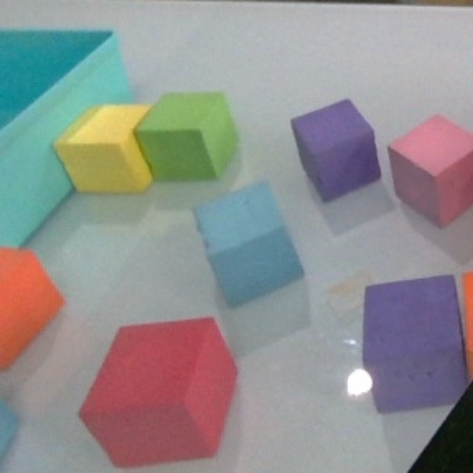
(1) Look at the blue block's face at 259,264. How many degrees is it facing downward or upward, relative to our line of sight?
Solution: downward by 43°
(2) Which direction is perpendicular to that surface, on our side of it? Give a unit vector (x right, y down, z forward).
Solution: [0.25, 0.62, -0.74]
